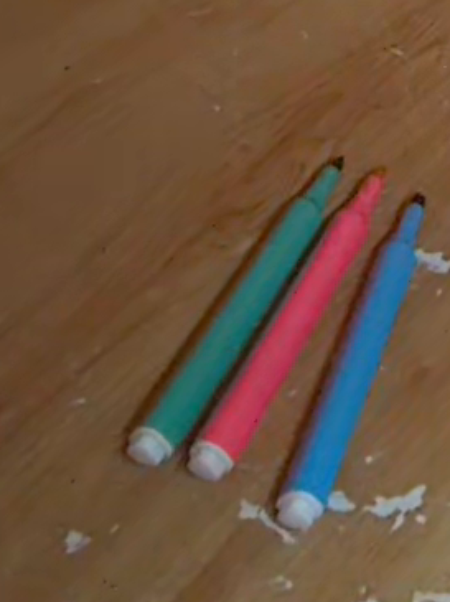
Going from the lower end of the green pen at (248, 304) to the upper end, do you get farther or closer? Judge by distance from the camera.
farther
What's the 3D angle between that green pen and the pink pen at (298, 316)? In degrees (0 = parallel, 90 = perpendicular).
1 deg
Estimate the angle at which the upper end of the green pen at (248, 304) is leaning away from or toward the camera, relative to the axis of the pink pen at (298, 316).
1 deg toward the camera
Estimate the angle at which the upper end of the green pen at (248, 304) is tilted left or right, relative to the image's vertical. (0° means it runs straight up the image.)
33 deg right
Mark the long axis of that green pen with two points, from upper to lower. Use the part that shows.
(340, 164) and (144, 465)
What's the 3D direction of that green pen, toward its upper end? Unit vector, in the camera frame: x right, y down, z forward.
x=0.49, y=-0.76, z=0.42
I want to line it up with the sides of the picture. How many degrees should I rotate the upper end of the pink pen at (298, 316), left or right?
turn it 31 deg left
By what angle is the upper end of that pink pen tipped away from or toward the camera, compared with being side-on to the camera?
27 deg away from the camera
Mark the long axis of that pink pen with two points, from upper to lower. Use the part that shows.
(383, 176) and (200, 476)
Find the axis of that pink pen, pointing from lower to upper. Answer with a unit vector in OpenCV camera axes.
x=0.49, y=-0.75, z=0.44
